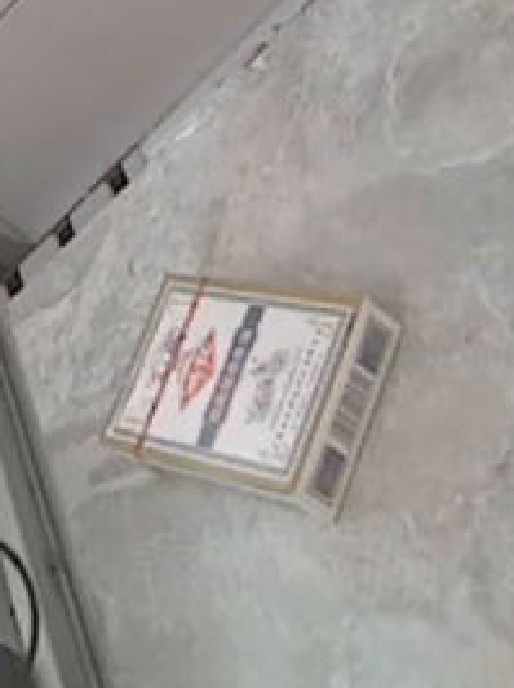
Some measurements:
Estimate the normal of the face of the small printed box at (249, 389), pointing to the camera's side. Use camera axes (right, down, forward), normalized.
(-0.64, -0.39, -0.66)
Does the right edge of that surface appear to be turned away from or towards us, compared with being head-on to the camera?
towards us
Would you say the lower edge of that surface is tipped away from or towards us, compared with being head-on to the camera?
towards us
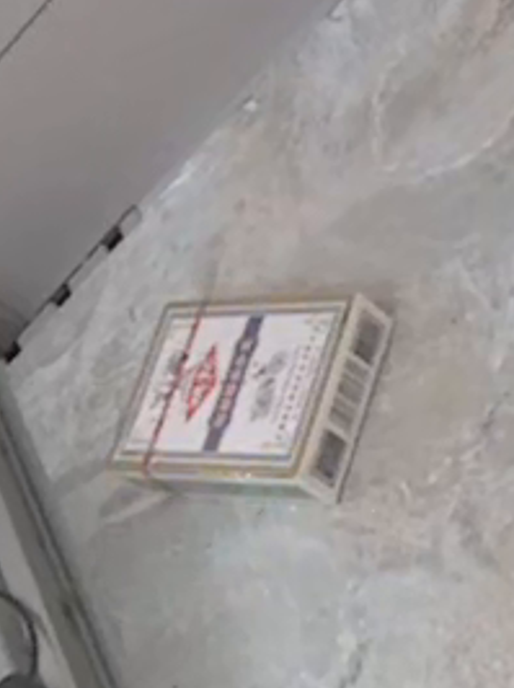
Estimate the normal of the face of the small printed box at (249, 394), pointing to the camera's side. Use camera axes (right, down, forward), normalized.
(-0.66, -0.44, -0.61)
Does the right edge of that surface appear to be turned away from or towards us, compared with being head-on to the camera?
towards us
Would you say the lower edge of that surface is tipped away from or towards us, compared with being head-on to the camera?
towards us
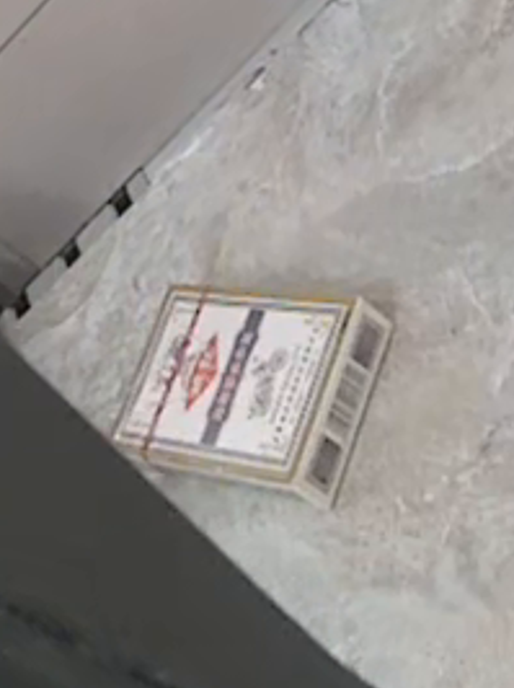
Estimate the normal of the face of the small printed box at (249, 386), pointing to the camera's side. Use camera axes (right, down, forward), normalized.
(-0.63, -0.41, -0.66)
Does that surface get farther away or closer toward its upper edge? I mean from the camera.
farther away
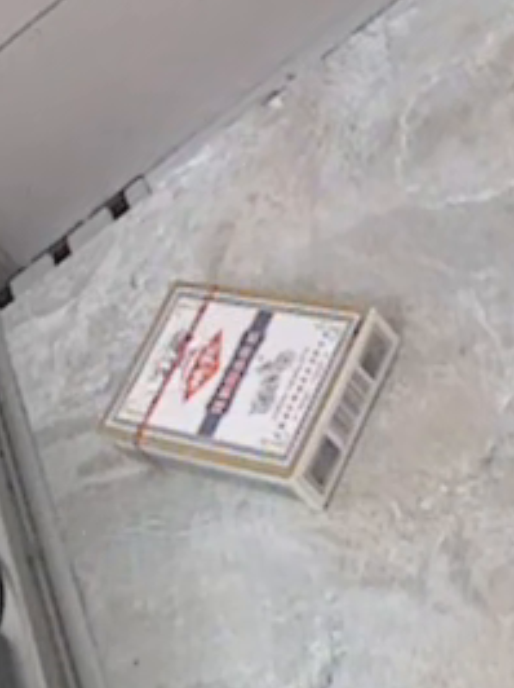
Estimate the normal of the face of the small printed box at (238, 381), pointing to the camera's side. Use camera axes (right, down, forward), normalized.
(-0.54, -0.53, -0.66)
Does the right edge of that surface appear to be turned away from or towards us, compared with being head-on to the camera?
towards us
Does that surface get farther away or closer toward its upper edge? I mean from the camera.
farther away
